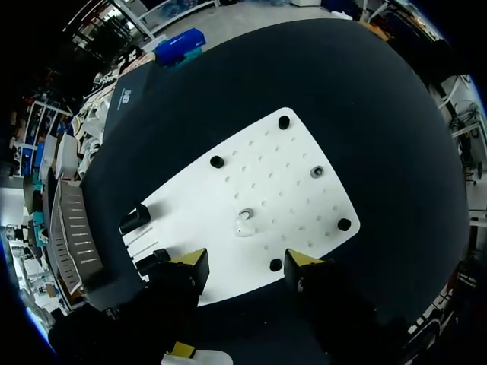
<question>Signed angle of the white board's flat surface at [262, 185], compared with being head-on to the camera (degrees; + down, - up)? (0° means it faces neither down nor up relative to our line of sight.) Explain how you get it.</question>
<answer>Normal (right, down, forward): (-0.19, -0.09, -0.98)
Result: -4</answer>
